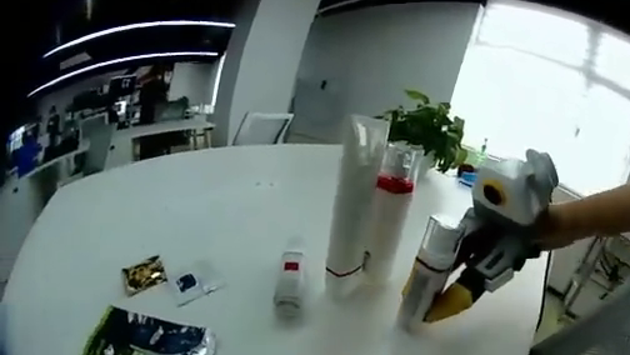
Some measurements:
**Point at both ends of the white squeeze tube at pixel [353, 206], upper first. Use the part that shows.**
[370, 117] and [341, 297]

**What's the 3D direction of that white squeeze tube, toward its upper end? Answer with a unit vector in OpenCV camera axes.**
x=0.10, y=-0.97, z=-0.23

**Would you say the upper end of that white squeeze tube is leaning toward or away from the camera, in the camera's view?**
toward

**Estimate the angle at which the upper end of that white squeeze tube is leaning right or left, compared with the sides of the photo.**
right by 9 degrees

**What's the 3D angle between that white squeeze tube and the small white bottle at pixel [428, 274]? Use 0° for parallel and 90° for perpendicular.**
4 degrees

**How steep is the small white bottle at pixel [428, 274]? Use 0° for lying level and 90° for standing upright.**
89 degrees

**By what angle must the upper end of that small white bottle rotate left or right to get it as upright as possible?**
turn it left by 1 degree

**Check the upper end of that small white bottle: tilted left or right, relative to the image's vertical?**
right

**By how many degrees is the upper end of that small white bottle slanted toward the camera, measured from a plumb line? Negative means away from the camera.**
0

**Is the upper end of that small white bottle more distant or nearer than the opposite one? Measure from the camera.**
nearer

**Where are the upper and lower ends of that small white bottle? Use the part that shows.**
[450, 219] and [406, 328]

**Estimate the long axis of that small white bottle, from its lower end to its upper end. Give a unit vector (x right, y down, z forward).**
x=0.15, y=-0.95, z=-0.26

